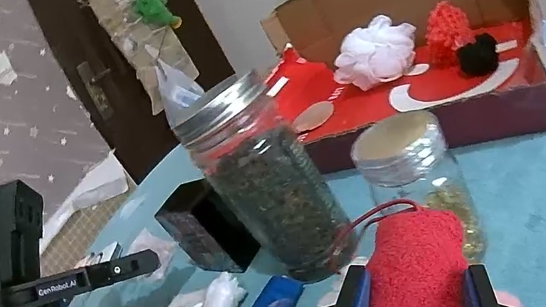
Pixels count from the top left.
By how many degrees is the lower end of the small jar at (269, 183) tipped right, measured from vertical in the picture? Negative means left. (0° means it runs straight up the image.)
37

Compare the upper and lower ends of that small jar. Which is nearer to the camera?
the upper end

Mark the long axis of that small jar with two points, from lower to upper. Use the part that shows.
(338, 269) and (205, 94)

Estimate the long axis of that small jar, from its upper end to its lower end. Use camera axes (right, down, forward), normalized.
x=0.56, y=0.77, z=0.32

